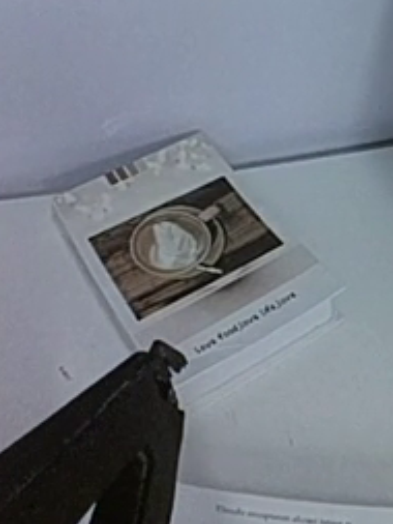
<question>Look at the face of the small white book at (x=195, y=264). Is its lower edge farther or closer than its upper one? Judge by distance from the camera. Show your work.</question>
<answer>Normal (right, down, forward): [-0.13, -0.62, -0.77]
Result: closer</answer>
